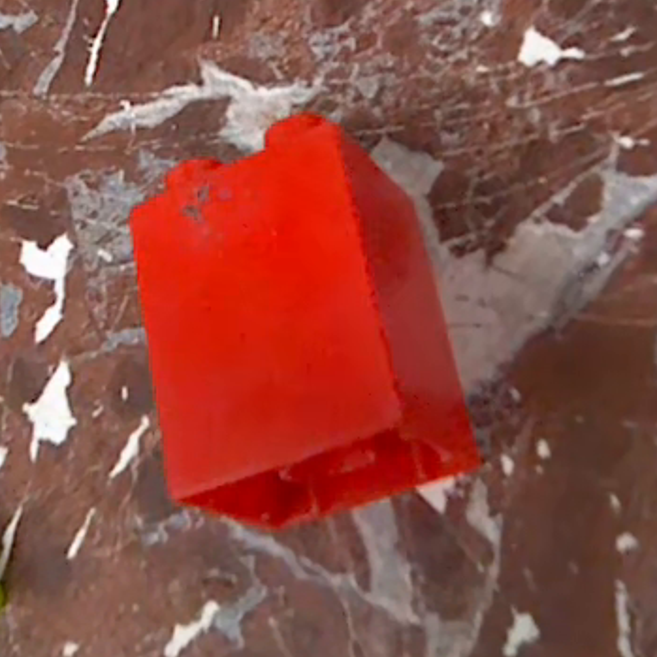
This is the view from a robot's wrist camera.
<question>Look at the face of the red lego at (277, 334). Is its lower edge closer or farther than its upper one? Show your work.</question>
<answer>Normal (right, down, forward): [-0.37, -0.21, -0.90]
Result: closer</answer>
